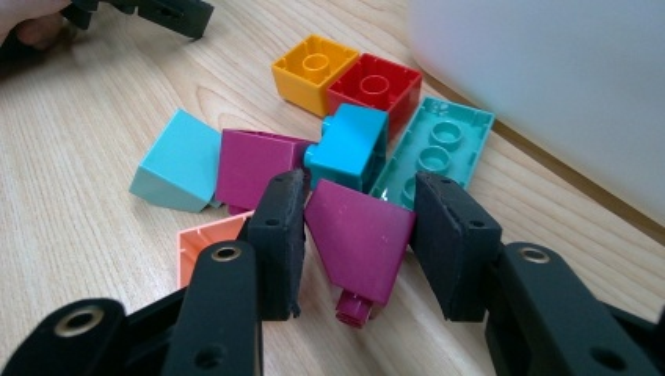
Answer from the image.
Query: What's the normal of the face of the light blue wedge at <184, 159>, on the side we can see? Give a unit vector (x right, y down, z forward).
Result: (0.56, -0.27, -0.79)
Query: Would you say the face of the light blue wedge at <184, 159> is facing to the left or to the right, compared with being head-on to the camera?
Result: Right.
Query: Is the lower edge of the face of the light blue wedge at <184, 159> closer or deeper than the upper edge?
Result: Closer.
